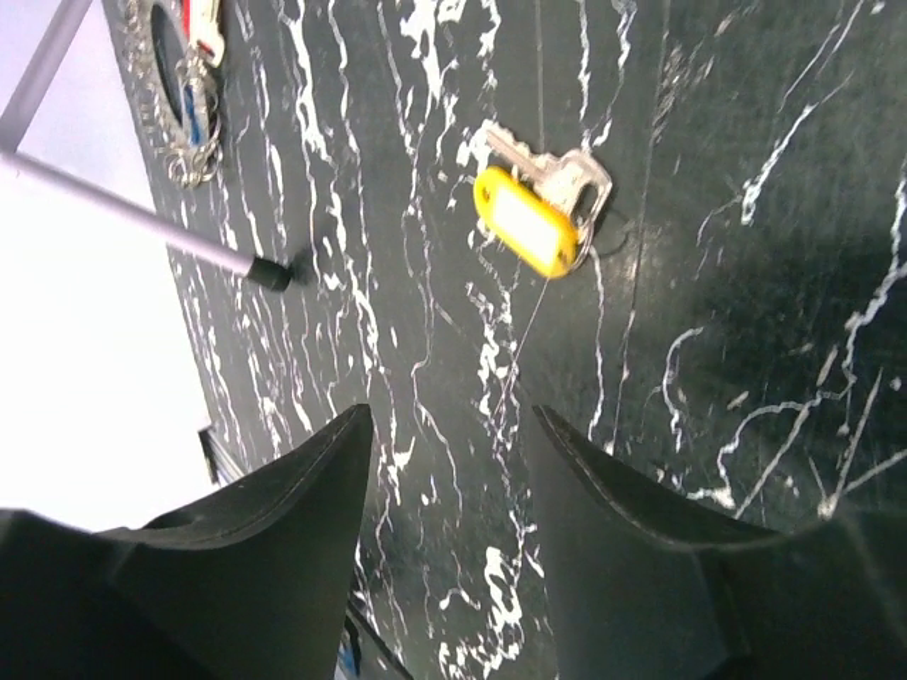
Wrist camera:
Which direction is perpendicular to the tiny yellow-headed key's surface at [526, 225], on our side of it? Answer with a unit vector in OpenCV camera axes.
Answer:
(-0.80, 0.35, -0.48)
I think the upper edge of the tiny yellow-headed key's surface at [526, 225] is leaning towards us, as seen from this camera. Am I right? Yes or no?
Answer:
Yes.
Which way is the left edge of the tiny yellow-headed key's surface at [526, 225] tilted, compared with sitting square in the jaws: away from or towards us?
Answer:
Away.
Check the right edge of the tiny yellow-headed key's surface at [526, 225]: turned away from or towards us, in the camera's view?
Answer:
Towards.
